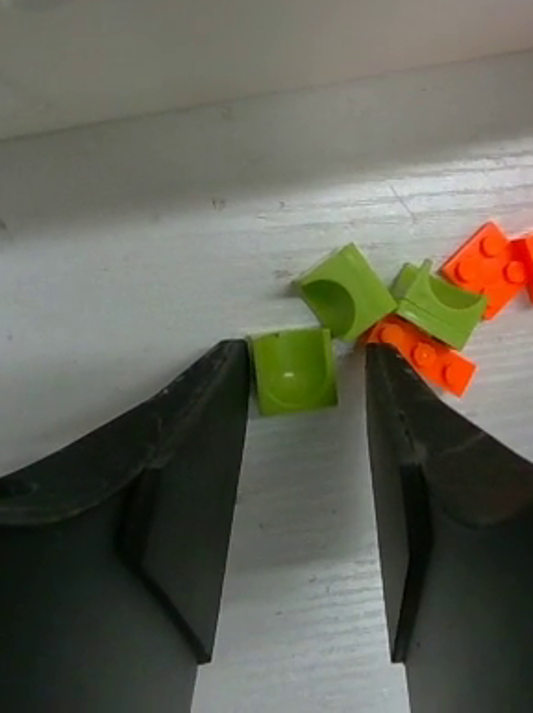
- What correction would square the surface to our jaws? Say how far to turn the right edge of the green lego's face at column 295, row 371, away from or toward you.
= turn it toward me by 8 deg
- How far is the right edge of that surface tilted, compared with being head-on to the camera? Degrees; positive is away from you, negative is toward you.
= 5
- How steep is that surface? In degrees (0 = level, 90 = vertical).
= 3 deg
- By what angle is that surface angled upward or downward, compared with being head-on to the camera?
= down by 8 deg
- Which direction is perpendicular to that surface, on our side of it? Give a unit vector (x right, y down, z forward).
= (0.04, 0.12, -0.99)
